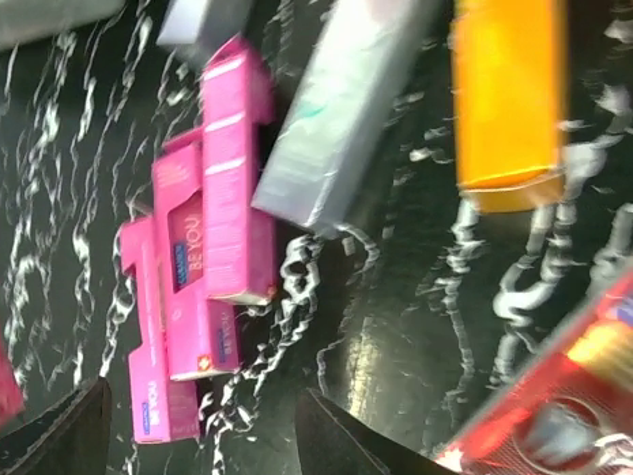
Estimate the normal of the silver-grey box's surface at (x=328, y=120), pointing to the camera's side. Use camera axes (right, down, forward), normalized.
x=-0.40, y=-0.22, z=-0.89
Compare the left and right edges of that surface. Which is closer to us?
Right
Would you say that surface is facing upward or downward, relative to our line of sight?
Up
